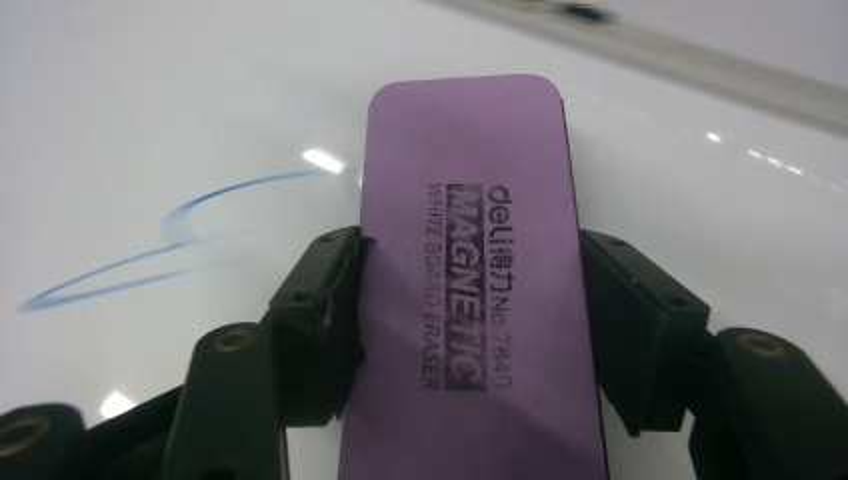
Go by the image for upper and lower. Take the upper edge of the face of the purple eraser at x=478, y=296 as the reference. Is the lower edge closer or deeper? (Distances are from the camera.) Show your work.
Normal (right, down, forward): (-0.10, -0.32, -0.94)
Result: Closer.
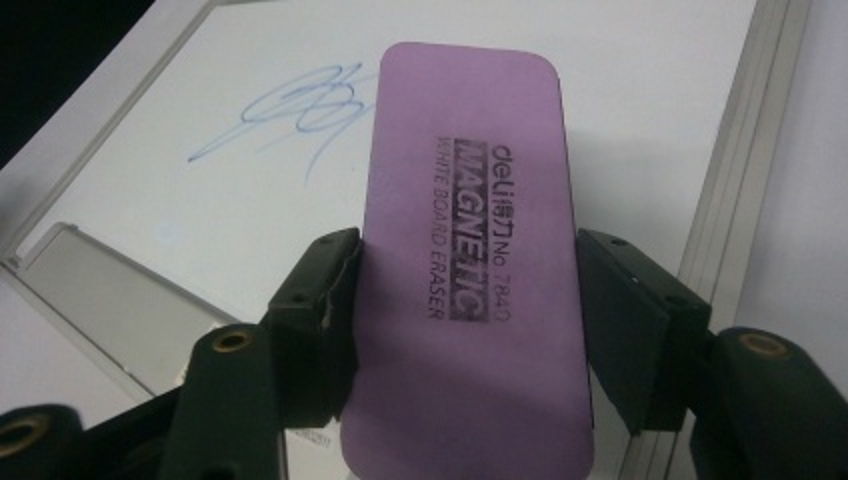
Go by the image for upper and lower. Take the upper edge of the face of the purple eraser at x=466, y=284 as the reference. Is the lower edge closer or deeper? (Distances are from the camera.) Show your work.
Normal (right, down, forward): (0.00, -0.34, -0.94)
Result: Closer.
